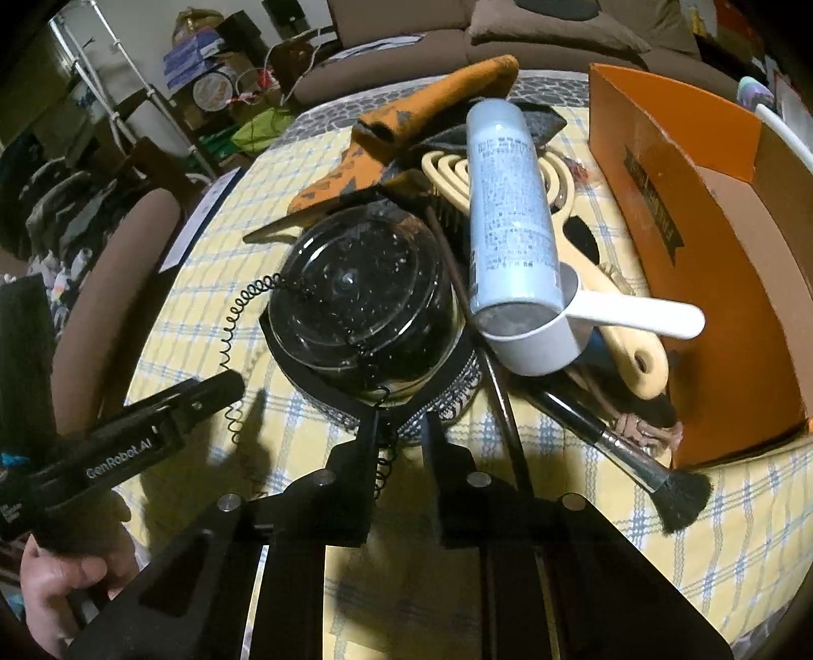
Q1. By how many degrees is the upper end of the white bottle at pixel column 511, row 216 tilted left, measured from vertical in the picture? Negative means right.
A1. 6

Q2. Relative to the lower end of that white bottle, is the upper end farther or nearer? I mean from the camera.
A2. Farther

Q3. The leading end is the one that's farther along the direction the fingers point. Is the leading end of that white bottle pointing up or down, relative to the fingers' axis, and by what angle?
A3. Up by 58 degrees

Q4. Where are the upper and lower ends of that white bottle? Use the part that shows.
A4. column 492, row 99 and column 517, row 335

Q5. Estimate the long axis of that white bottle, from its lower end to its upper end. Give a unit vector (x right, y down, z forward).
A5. [0.10, -0.94, 0.31]

